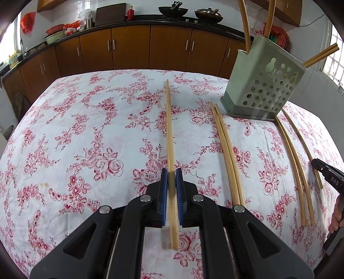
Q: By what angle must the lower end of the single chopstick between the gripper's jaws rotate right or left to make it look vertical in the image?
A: Turn it 3° left.
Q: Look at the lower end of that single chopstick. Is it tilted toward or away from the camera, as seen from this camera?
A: Toward.
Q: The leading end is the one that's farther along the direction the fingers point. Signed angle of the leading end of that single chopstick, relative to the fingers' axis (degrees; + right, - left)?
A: -3
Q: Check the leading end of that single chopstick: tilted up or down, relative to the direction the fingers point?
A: Up.
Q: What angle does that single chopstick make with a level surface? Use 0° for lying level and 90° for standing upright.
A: 1°.
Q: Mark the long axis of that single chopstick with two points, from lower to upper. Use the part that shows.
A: [175, 249] and [167, 79]
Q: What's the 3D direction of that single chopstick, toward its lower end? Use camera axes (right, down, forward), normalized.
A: x=0.04, y=0.79, z=-0.61
